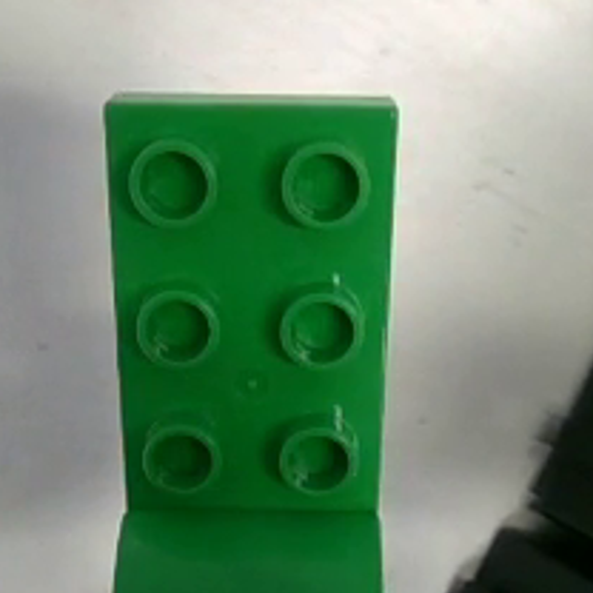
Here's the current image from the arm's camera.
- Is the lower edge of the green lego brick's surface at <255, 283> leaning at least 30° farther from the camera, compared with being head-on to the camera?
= No
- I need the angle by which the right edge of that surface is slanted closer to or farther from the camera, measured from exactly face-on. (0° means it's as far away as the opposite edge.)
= 0°
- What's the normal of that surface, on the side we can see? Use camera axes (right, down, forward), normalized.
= x=0.04, y=0.27, z=-0.96
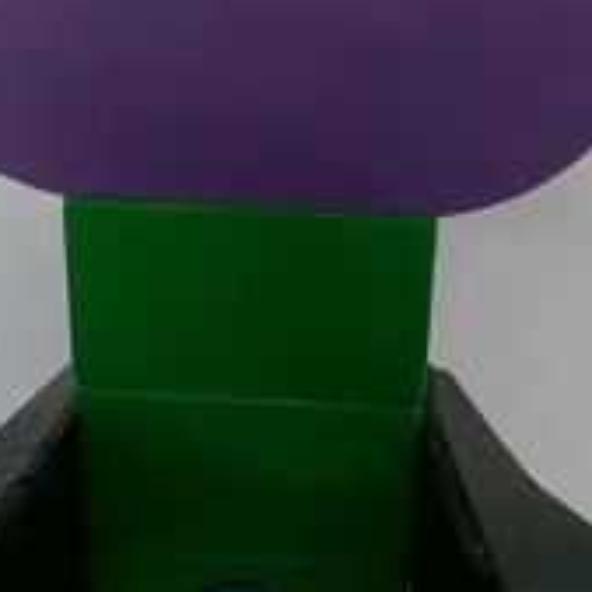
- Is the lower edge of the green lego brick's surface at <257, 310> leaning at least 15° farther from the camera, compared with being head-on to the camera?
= Yes
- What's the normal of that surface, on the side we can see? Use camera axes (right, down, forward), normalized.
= x=-0.06, y=0.55, z=-0.83
